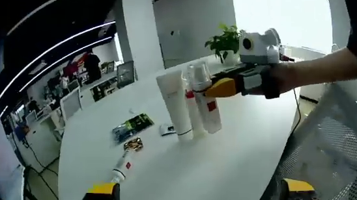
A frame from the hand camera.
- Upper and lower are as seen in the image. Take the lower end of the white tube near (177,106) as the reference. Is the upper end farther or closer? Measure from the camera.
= closer
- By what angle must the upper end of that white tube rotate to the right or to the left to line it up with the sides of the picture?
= turn it right by 17°
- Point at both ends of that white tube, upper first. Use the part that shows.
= (167,73) and (187,139)
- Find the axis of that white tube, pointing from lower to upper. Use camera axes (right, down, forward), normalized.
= [-0.27, -0.89, -0.37]
